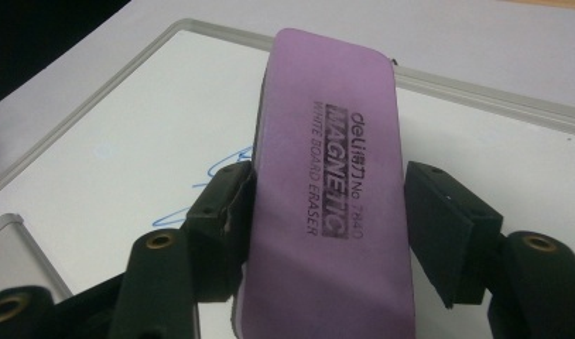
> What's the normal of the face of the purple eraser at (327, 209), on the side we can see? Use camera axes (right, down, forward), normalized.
[0.15, -0.38, -0.91]
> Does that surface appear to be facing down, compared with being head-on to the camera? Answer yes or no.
No.
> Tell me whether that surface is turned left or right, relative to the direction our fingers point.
Right.
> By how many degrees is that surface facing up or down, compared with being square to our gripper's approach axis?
41 deg up.
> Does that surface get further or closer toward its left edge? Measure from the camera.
Closer.
